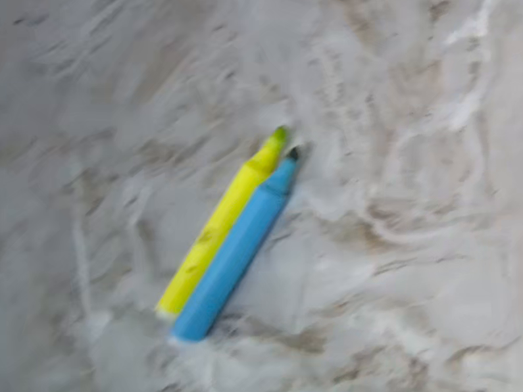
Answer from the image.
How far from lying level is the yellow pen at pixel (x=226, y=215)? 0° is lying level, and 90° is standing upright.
2°
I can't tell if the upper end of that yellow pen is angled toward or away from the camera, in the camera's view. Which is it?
toward
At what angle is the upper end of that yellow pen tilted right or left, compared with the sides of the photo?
right by 33°
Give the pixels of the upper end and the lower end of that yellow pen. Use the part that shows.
(x=283, y=127) and (x=161, y=315)
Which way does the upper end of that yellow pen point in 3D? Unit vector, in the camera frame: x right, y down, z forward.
[0.47, -0.84, -0.28]
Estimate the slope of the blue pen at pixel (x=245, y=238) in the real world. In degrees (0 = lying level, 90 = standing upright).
1°
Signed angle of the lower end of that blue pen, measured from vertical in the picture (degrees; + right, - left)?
-31
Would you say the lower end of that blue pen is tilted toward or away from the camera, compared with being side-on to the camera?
away
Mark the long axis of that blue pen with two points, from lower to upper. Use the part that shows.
(x=184, y=340) and (x=298, y=149)
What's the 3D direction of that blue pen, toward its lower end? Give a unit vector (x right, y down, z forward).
[-0.45, 0.85, 0.29]
